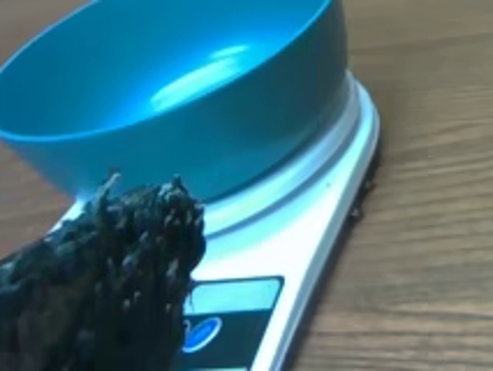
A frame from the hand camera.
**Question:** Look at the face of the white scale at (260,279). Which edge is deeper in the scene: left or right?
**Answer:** Left

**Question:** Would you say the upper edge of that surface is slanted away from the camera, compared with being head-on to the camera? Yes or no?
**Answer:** Yes

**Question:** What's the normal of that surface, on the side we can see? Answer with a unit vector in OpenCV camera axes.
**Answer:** (-0.40, -0.68, -0.61)

